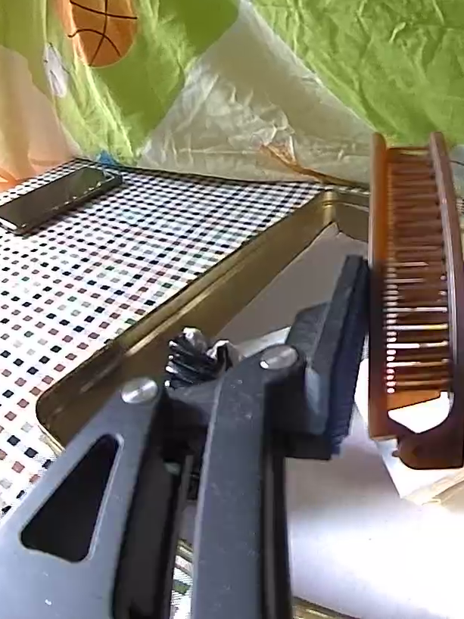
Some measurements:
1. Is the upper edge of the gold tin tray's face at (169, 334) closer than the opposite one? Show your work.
Normal (right, down, forward): x=0.80, y=0.26, z=-0.53
Result: yep
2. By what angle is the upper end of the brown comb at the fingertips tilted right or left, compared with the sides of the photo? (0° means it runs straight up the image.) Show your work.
Ends: upper (415, 133); lower (418, 469)
Result: 0°
